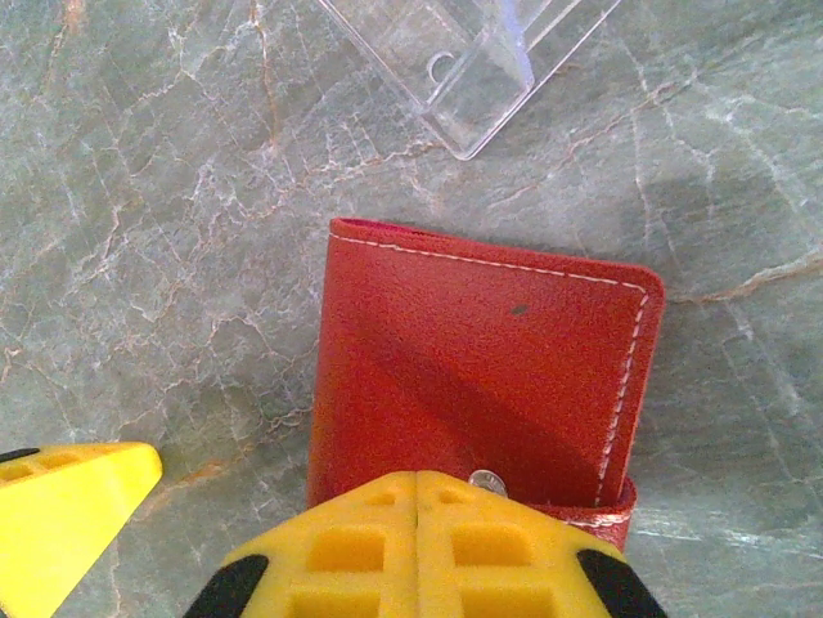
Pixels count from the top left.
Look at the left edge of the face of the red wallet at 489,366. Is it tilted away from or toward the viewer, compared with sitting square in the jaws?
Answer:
Away
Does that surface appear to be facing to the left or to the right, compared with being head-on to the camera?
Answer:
Left
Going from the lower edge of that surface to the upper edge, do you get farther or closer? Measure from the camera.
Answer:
Closer
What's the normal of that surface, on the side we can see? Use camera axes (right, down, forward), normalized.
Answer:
[-0.34, 0.10, -0.94]
